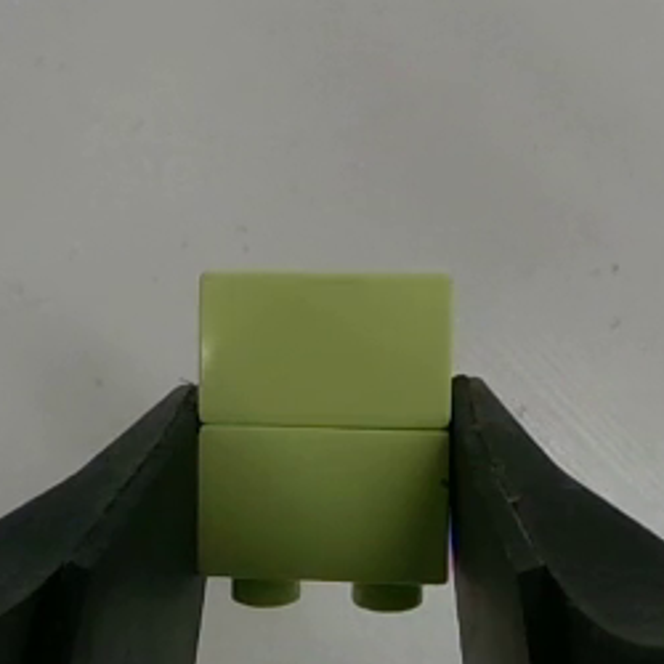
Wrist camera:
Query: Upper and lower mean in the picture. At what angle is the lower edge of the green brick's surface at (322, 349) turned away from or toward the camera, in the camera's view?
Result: Away from the camera by 1°
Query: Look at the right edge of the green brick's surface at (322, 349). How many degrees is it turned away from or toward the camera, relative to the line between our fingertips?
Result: Toward the camera by 2°
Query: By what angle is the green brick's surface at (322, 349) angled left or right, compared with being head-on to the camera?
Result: Left by 5°
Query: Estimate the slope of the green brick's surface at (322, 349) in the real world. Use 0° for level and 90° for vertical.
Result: 13°
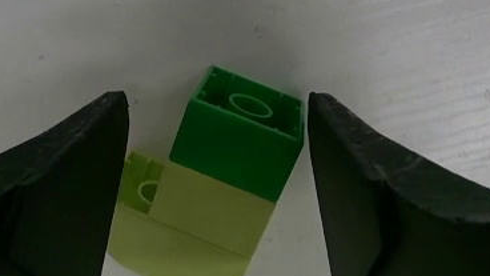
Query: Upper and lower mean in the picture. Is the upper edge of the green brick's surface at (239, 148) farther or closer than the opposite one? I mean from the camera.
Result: Closer
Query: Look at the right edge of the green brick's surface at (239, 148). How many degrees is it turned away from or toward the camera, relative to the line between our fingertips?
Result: Toward the camera by 7°
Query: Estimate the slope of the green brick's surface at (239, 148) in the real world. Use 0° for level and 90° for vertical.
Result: 1°
